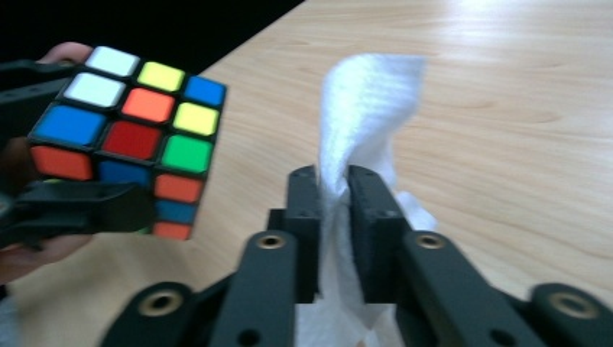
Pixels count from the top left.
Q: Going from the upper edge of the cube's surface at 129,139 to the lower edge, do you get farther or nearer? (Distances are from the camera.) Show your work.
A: Normal (right, down, forward): [0.41, -0.50, -0.76]
Result: nearer
